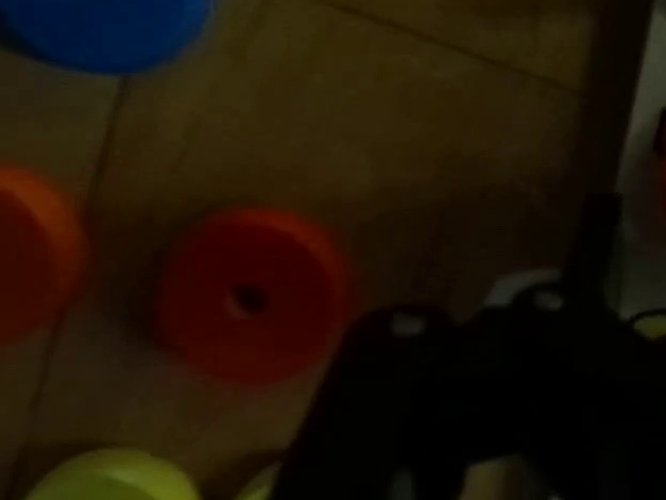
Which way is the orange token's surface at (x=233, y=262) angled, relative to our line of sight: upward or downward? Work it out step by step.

Normal (right, down, forward): [-0.30, 0.32, -0.90]
Result: down

